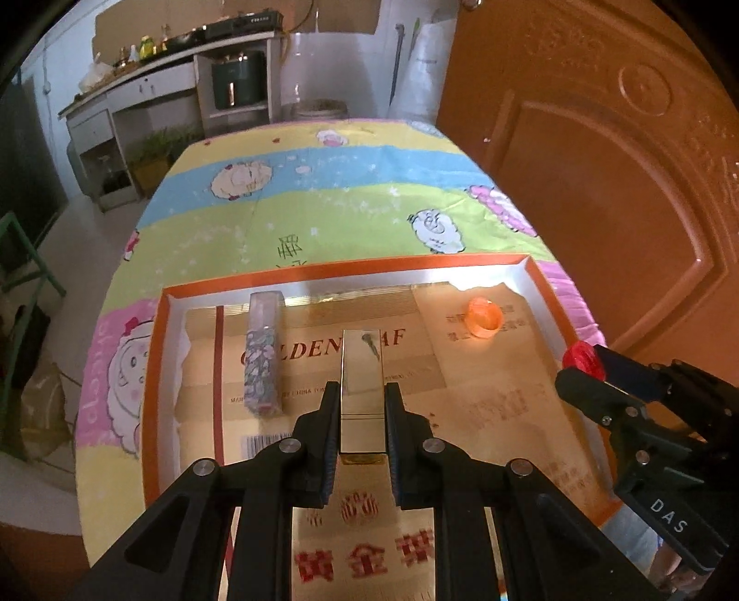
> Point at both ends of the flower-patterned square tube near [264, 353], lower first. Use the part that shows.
[262, 417] and [269, 290]
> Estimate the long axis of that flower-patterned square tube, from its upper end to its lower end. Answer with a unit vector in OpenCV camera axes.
(0.13, 0.79, -0.60)
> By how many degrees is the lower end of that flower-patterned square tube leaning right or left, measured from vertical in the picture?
3 degrees left
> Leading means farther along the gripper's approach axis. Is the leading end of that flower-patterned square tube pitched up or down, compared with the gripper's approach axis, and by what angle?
41 degrees up
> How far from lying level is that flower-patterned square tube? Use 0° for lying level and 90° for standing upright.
0 degrees
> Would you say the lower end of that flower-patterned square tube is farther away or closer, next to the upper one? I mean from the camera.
Closer
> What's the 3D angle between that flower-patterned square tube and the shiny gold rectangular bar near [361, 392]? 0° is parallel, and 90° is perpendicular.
12 degrees
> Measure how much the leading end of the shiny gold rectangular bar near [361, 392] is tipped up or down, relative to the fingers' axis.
30 degrees up
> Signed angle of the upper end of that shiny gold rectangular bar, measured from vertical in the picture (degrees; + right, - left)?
-2
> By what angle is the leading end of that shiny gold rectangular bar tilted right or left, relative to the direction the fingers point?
2 degrees left
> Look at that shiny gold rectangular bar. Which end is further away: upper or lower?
Upper
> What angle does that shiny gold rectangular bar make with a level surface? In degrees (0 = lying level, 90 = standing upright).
11 degrees
